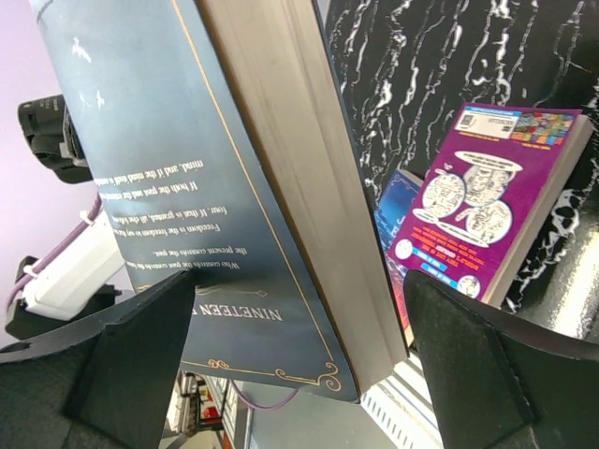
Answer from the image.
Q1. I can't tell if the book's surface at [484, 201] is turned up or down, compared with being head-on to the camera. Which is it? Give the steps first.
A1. Normal (right, down, forward): [-0.81, -0.27, -0.52]
Result: up

